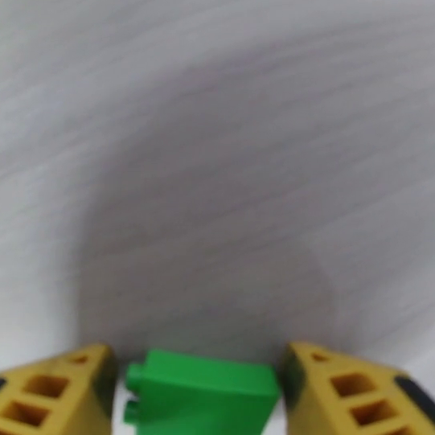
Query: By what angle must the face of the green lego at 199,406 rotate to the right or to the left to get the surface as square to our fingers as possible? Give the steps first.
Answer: Normal (right, down, forward): x=0.02, y=0.15, z=-0.99
Fingers: x=-0.04, y=-0.52, z=0.85
Result: turn it right by 2 degrees
